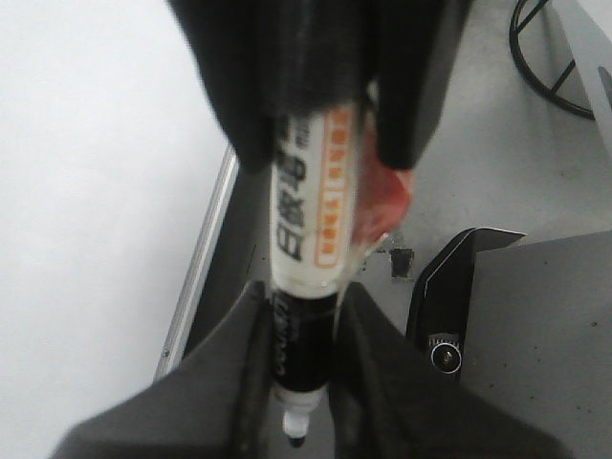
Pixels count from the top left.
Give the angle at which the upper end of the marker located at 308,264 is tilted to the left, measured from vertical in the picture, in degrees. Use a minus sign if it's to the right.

-5

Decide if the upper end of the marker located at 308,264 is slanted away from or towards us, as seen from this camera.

Towards us

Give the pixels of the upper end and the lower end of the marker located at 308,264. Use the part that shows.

322,100 and 293,446

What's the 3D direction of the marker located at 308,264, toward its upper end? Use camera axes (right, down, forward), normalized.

(0.06, -0.80, -0.60)

